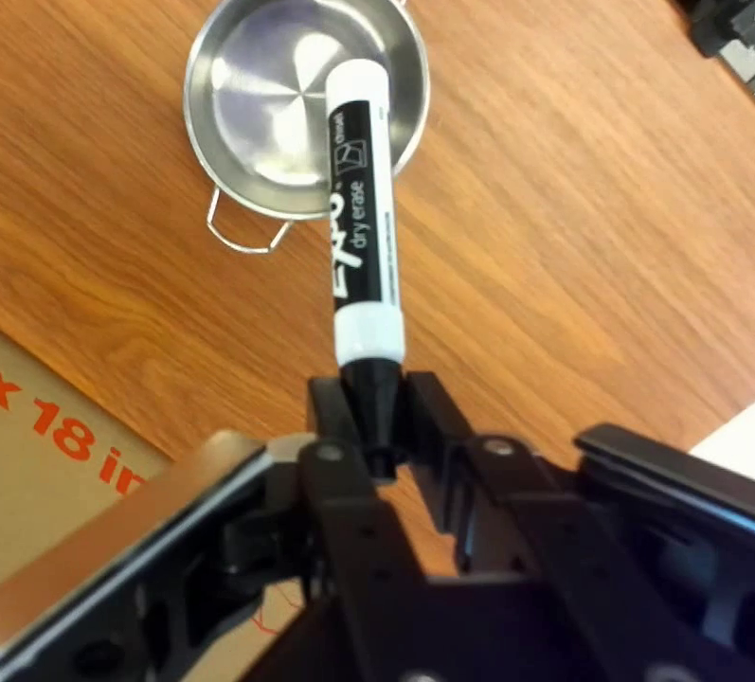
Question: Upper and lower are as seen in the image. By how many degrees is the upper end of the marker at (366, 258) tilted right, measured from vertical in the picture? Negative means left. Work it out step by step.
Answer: Ends: upper (357, 59); lower (374, 445)
Result: -3

